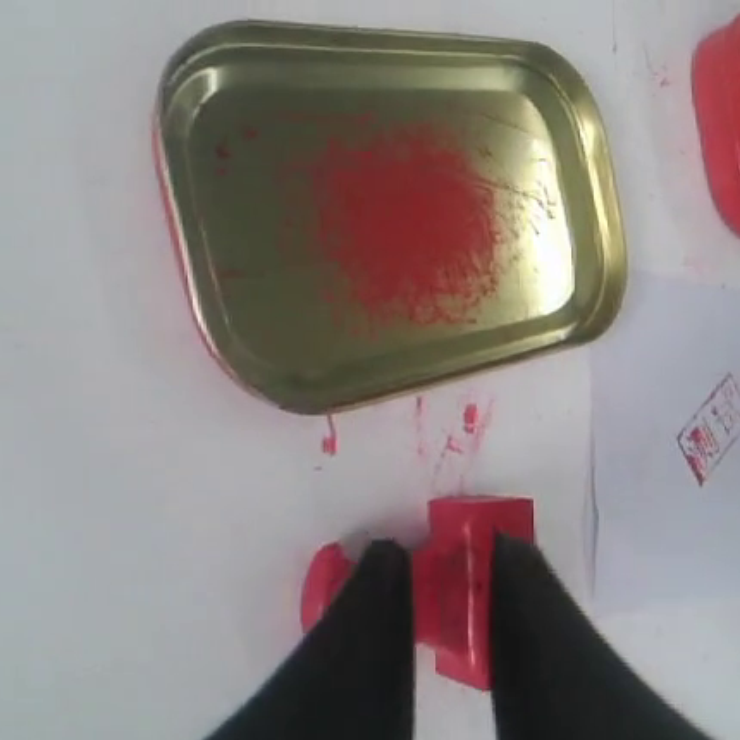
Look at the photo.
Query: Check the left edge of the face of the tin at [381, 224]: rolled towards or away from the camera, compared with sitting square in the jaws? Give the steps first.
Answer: Normal (right, down, forward): [0.57, -0.11, -0.82]
Line between the fingertips: [1.00, 0.00, -0.08]
Result: Towards.
